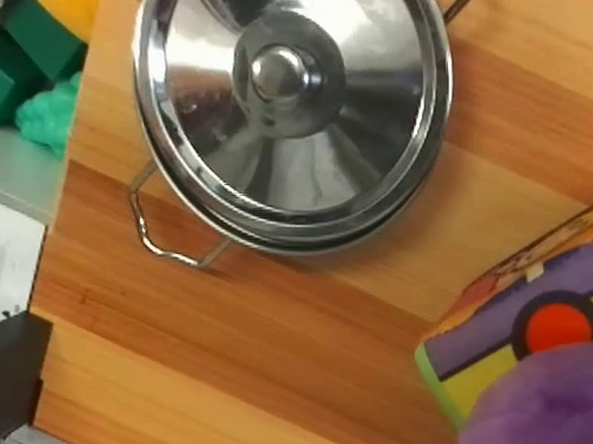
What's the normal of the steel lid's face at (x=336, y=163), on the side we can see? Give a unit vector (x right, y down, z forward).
x=-0.25, y=0.24, z=-0.94
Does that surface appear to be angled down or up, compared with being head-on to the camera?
down
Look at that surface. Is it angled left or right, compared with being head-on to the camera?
left
